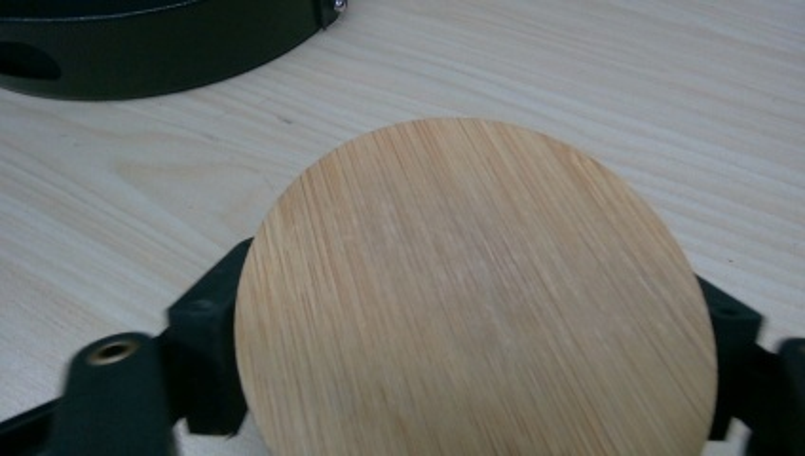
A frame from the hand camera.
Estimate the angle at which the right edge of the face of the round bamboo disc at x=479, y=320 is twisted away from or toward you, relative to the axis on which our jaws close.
1 degree toward me
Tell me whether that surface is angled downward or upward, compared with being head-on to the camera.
Upward
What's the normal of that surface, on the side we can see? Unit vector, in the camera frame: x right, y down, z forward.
(0.00, -0.49, -0.87)
